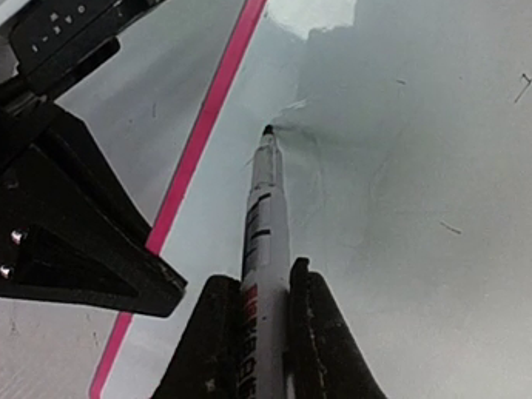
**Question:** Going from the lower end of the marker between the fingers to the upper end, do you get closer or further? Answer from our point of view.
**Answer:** further

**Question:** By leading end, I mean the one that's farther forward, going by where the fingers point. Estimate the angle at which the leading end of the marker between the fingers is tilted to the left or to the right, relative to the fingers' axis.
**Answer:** right by 1 deg

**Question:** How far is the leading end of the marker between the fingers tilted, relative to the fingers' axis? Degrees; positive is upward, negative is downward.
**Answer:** -13

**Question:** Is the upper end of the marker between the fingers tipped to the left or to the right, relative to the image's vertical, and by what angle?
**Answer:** right by 1 deg

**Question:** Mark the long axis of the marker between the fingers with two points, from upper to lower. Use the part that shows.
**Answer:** (x=268, y=127) and (x=263, y=398)

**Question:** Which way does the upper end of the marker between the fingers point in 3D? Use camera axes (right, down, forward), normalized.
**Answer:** [0.01, -0.52, 0.86]

